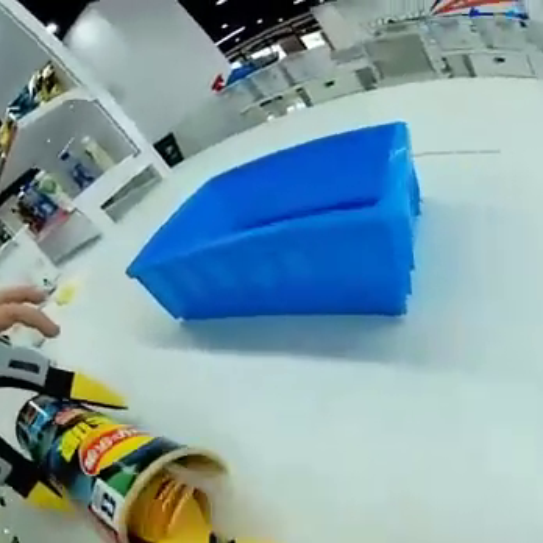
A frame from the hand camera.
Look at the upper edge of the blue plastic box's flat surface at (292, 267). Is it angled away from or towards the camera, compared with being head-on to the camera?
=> towards
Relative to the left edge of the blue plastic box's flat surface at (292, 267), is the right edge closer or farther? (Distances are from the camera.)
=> closer
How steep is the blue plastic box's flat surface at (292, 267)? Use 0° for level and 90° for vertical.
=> 86°
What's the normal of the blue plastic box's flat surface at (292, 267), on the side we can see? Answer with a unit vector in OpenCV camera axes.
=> x=-0.32, y=0.72, z=-0.62
